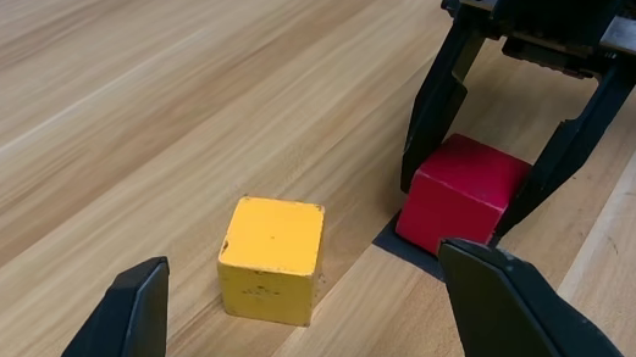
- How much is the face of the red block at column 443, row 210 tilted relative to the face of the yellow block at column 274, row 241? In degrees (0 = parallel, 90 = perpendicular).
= 83°
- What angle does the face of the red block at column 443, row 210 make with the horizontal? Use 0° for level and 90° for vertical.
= 83°
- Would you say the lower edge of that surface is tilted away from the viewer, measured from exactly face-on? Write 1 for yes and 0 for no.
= 1
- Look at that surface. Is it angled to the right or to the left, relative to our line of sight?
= to the left
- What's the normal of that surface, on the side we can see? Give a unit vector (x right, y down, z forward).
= [-0.56, 0.46, -0.70]
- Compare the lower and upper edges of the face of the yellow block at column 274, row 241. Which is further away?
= the upper edge
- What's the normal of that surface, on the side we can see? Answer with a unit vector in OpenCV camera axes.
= [0.05, -0.72, -0.69]
